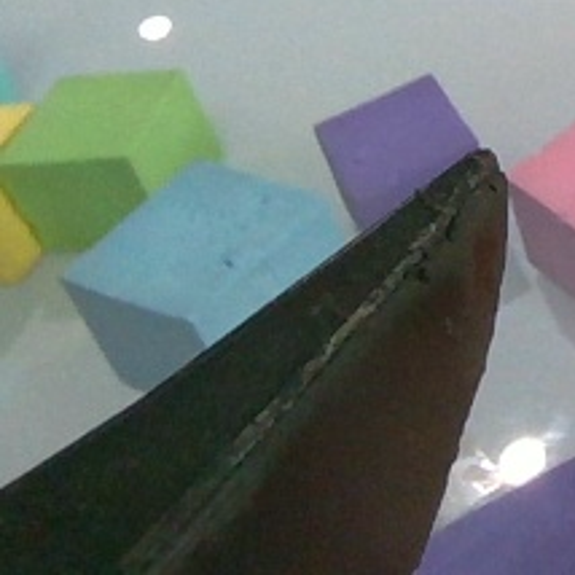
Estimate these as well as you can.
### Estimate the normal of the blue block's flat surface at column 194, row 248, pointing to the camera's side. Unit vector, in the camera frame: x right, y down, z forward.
(-0.37, -0.56, -0.74)

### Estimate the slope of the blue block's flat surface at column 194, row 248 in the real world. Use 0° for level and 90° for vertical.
7°.

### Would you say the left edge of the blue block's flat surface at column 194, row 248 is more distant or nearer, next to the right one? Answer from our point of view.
More distant.

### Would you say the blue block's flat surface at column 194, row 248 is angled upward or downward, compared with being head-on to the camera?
Up.

